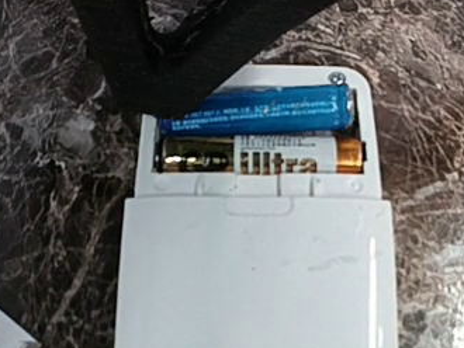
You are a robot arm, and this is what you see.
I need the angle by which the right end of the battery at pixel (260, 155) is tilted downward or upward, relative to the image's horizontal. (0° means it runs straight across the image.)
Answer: 0°
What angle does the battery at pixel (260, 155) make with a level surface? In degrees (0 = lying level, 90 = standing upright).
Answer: 2°
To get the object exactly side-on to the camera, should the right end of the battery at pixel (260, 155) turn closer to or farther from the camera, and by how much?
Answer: 0°
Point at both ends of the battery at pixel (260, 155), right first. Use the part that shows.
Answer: (364, 156) and (156, 156)
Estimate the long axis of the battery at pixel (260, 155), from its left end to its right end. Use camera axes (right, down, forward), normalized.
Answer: [1.00, 0.00, -0.06]
